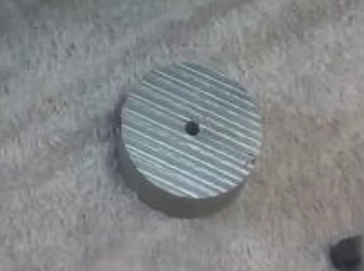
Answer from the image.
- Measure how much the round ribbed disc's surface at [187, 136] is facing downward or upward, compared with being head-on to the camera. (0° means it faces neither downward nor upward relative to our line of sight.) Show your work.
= Normal (right, down, forward): x=0.10, y=-0.30, z=-0.95
Result: 17° up.
